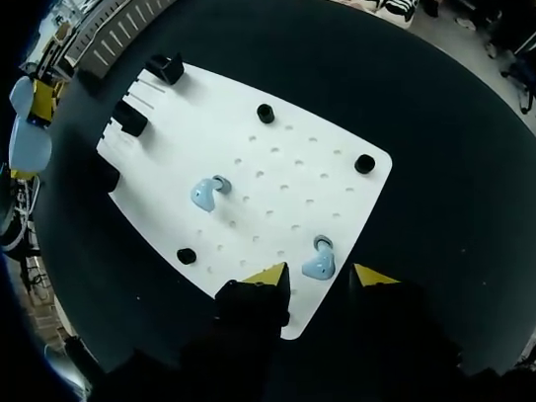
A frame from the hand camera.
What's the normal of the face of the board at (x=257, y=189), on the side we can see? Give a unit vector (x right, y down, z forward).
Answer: (-0.20, -0.10, -0.98)
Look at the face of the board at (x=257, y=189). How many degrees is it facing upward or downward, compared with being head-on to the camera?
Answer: 9 degrees up
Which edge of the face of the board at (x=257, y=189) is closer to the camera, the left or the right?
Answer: right
